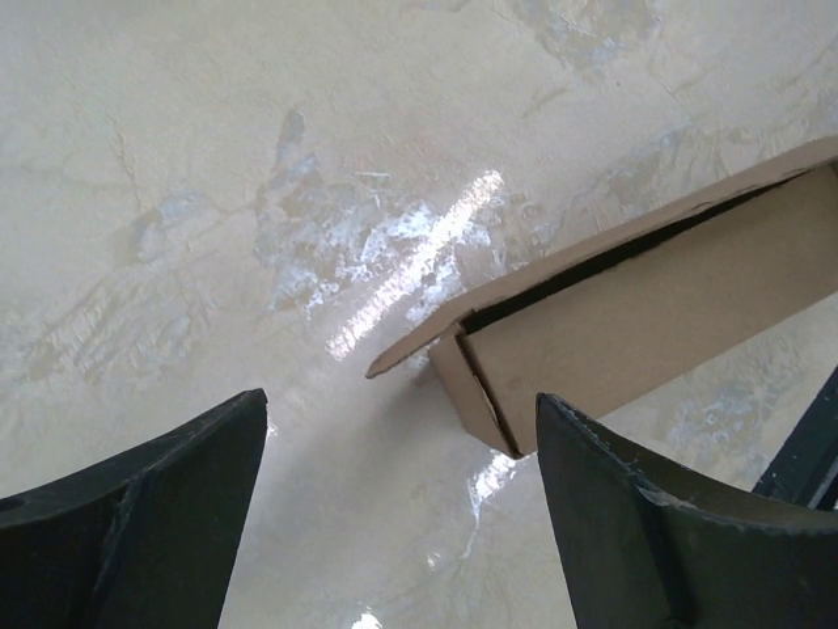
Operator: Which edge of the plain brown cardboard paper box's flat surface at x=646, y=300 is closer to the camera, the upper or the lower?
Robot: Lower.
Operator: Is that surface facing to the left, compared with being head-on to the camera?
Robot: No.
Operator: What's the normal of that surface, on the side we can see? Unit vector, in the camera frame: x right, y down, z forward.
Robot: x=0.09, y=-0.12, z=-0.99
